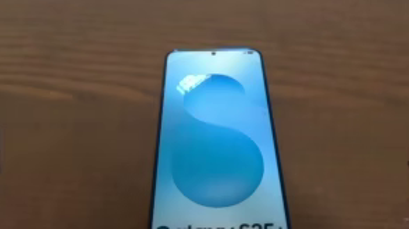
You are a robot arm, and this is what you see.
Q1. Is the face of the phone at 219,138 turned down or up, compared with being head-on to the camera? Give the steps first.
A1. Normal (right, down, forward): [-0.01, -0.65, -0.76]
Result: Up

